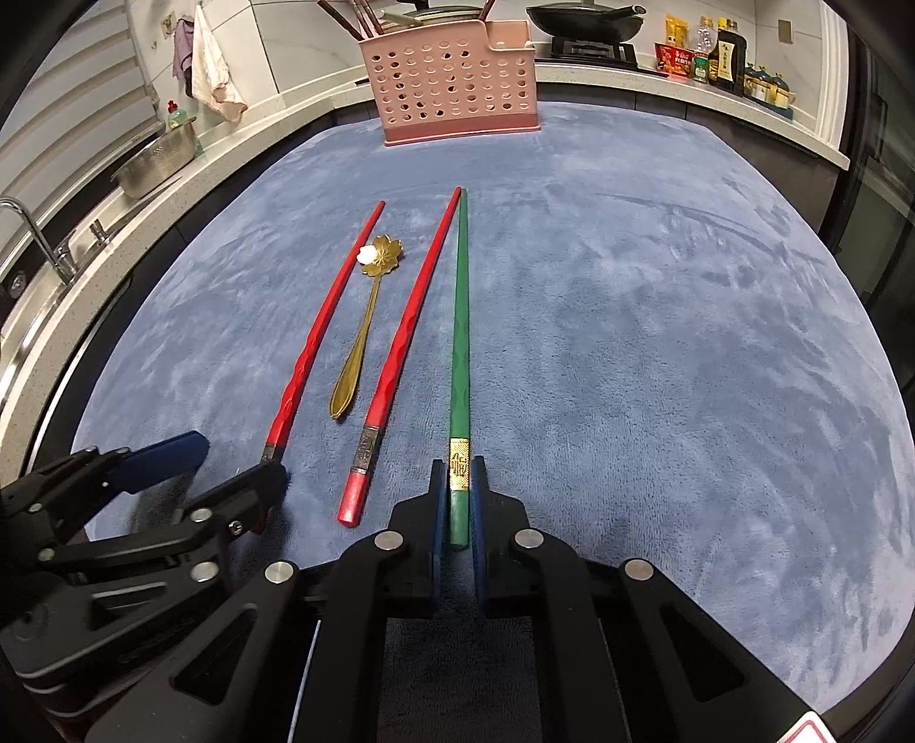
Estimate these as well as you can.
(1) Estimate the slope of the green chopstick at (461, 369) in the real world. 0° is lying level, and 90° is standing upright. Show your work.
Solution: Ends: lower (458, 549); upper (463, 189)
Axis, upper to lower (right, down, forward): (-0.02, 0.81, -0.59)
Up: (-0.15, -0.57, -0.81)
Result: 1°
